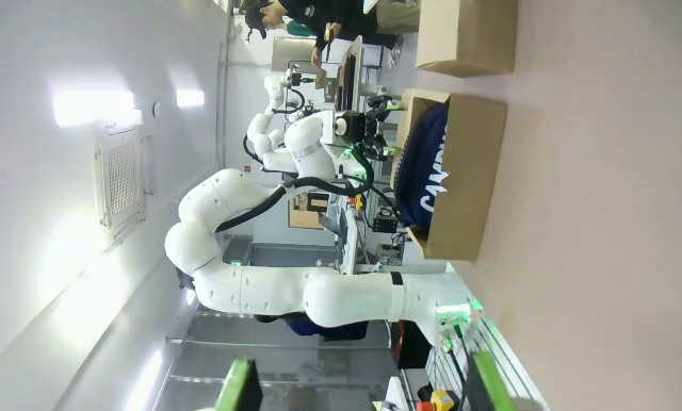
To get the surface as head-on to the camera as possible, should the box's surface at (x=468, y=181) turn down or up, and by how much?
Turn it up by 17 degrees
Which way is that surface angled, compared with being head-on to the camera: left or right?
Right
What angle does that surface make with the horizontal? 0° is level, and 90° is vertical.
89 degrees
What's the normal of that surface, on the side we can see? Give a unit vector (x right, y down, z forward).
[0.08, 0.32, -0.94]
